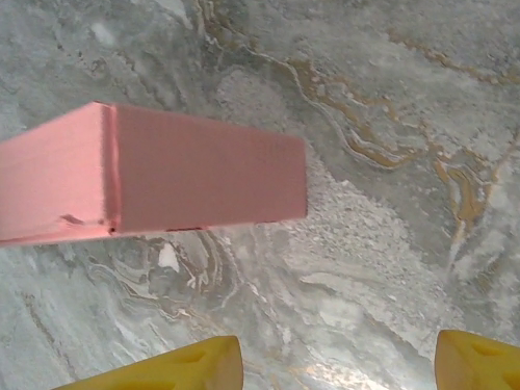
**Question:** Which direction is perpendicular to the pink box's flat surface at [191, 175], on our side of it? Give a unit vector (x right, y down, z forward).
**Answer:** [0.73, -0.05, -0.68]

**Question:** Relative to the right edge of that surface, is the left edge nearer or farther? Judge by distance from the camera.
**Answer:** nearer

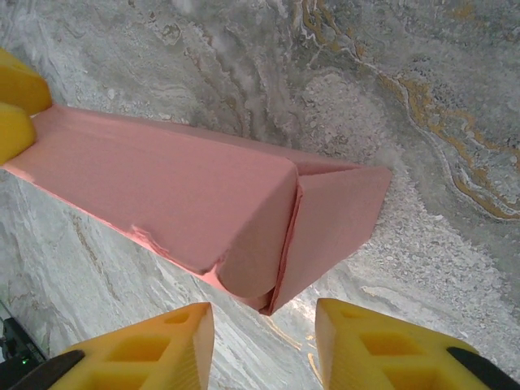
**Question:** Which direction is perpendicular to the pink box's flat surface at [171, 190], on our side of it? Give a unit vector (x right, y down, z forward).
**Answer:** [-0.25, -0.67, -0.70]

